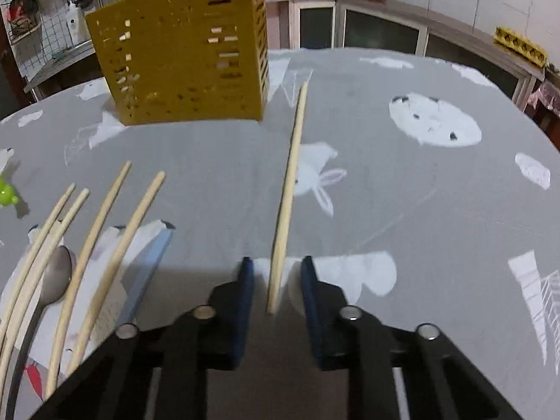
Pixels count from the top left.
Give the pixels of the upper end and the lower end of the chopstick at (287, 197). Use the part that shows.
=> (304, 81) and (269, 313)
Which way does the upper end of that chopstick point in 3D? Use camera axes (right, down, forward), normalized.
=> (0.13, -0.79, 0.60)
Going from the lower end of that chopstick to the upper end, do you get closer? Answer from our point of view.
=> no
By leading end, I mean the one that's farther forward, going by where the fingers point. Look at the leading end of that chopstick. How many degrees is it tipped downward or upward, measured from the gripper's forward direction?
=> 35° upward
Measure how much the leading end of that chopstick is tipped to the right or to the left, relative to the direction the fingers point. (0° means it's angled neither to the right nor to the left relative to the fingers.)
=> 10° to the right
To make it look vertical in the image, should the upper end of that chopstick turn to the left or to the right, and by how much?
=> turn it 9° to the left
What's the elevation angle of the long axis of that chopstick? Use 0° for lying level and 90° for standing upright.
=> 0°
